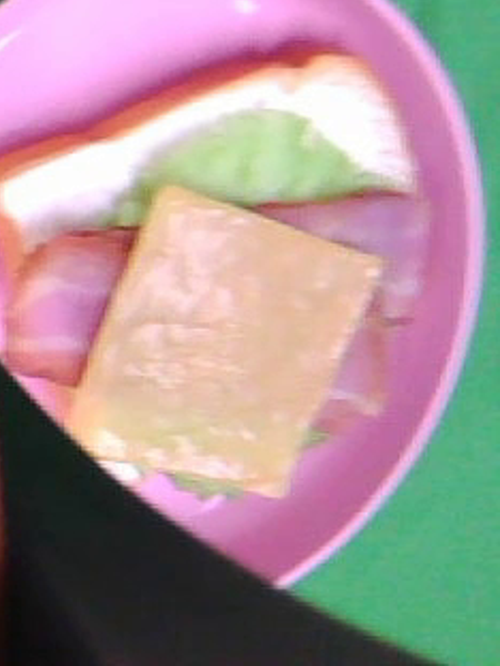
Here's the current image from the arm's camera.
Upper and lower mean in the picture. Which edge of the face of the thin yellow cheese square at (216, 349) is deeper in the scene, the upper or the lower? The lower edge
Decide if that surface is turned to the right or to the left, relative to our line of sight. Right
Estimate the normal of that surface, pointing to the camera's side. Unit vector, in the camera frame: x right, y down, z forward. [0.62, 0.38, -0.68]
